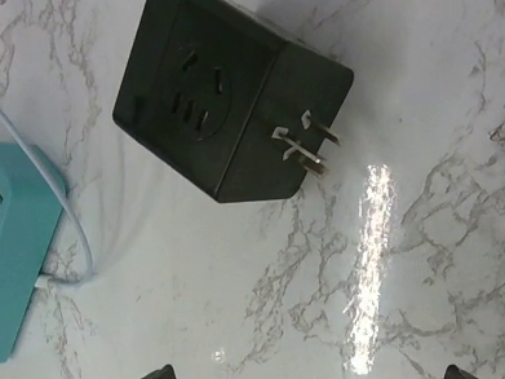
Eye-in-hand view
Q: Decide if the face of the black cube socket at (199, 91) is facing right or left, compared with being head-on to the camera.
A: Left.
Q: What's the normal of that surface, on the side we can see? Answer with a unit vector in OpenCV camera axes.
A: [-0.55, 0.02, -0.83]
